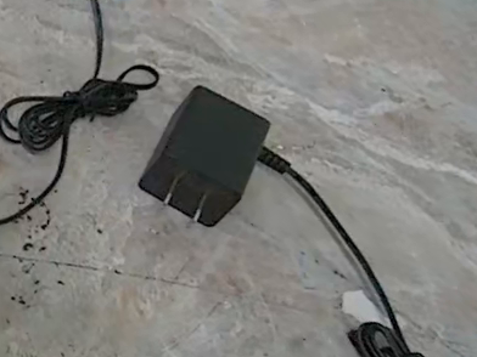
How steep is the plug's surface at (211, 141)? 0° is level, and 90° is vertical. 4 degrees
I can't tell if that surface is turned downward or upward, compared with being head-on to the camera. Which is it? up
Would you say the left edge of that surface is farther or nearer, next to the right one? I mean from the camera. nearer
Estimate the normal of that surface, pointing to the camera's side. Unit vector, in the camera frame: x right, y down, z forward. (0.43, -0.60, -0.68)
